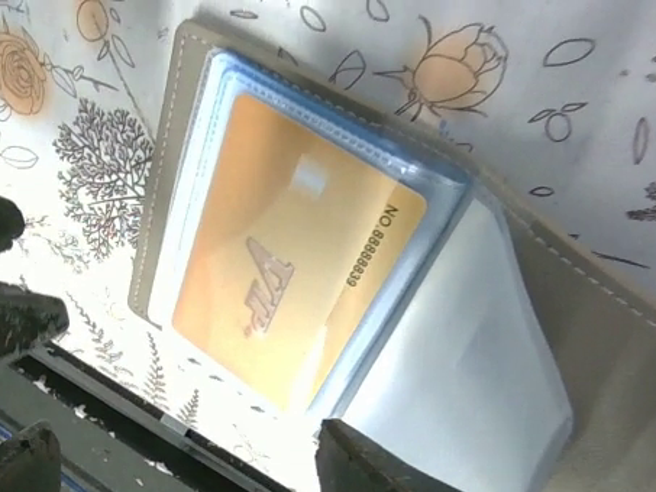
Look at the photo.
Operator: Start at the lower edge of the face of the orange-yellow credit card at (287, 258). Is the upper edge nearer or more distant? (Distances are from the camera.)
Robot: Nearer
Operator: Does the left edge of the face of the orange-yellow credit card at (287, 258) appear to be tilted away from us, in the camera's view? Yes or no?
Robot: Yes
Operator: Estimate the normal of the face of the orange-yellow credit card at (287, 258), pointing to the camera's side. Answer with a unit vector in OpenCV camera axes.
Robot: (-0.44, 0.38, -0.81)
